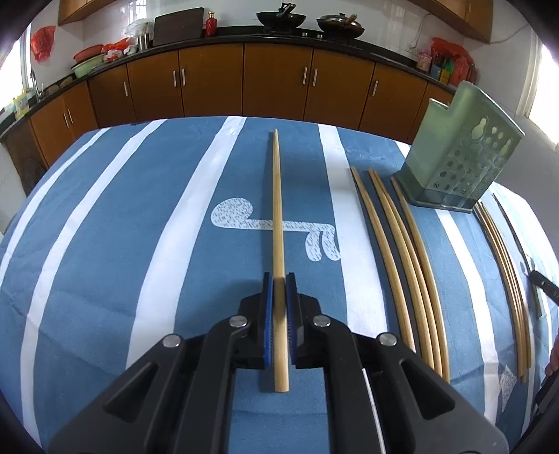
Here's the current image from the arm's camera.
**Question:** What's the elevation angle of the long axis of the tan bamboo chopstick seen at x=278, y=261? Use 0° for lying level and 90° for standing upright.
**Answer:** 0 deg

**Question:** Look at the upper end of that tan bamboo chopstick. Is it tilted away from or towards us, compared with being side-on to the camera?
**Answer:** away

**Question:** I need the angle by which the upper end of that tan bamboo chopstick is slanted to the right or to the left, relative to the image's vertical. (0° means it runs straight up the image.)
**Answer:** left by 1 deg

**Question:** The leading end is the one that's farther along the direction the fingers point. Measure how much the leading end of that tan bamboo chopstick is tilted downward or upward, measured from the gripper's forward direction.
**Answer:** up by 37 deg

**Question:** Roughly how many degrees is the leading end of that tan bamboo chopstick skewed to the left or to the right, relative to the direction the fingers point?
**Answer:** left by 1 deg

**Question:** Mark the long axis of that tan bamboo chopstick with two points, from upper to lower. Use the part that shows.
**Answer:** x=275, y=129 and x=281, y=392

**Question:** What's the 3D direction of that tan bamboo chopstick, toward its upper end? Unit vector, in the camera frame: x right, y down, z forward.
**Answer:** (-0.02, -0.78, 0.62)

